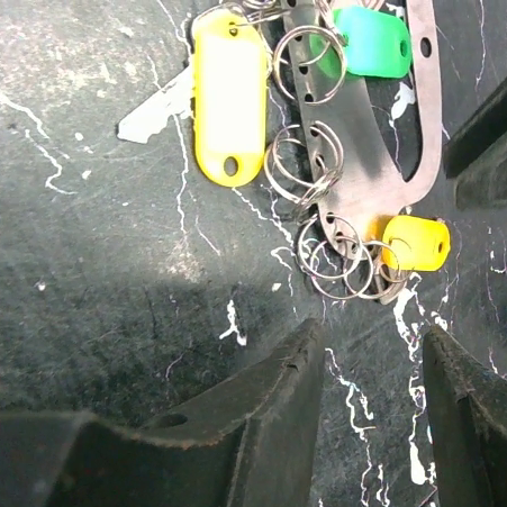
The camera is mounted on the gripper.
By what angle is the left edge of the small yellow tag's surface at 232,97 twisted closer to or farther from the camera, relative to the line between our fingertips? Closer by 42 degrees
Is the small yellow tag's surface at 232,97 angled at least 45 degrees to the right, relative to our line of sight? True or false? False
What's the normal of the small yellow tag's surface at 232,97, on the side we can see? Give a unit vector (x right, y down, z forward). (0.47, 0.09, -0.88)
